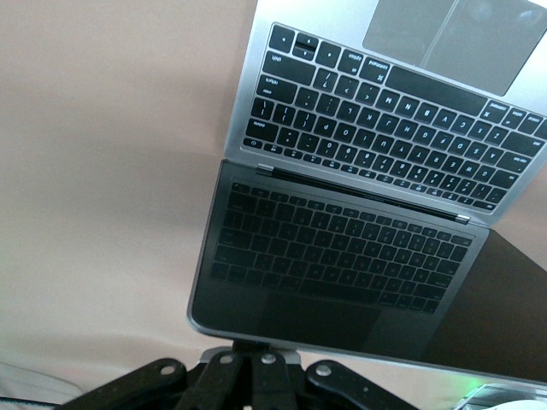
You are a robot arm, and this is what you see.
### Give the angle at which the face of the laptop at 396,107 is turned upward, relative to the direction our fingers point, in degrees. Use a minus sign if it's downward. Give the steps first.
Normal (right, down, forward): (0.04, 0.54, -0.84)
Fingers: (0.01, -0.08, 1.00)
Result: -28

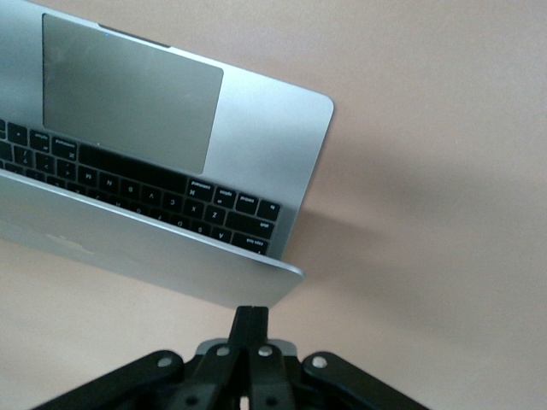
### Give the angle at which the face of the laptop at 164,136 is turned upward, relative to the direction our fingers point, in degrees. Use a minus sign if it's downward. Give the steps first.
Normal (right, down, forward): (-0.10, 0.38, -0.92)
Fingers: (0.00, -0.11, 0.99)
Result: -16

